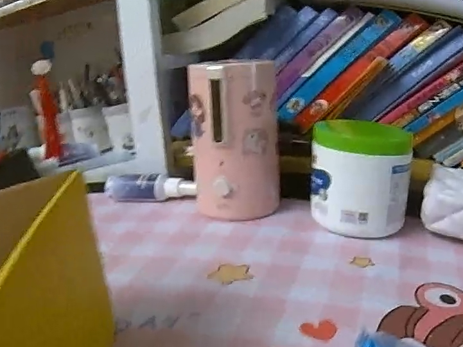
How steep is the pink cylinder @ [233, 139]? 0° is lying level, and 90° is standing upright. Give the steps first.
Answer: Ends: lower [238, 220]; upper [229, 60]
Axis, upper to lower (right, down, forward): x=0.07, y=0.96, z=0.28
Up: x=-0.05, y=-0.96, z=-0.29
Result: 89°
